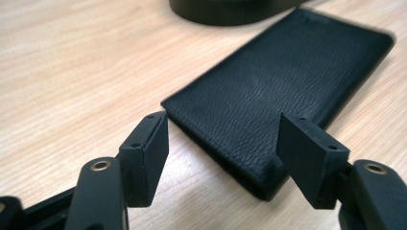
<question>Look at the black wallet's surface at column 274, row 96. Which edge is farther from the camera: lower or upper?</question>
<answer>Upper</answer>
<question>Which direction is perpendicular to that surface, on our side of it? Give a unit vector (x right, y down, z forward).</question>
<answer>x=-0.09, y=-0.59, z=-0.80</answer>
